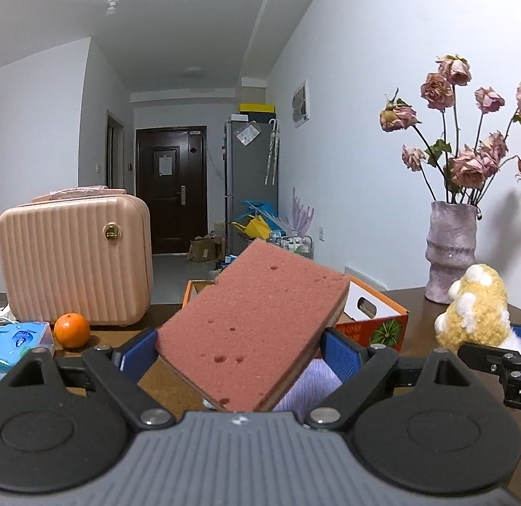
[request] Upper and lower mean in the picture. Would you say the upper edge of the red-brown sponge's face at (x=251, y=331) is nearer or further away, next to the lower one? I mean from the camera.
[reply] further away
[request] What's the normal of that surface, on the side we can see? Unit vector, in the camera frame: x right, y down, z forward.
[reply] [-0.05, -0.73, -0.68]
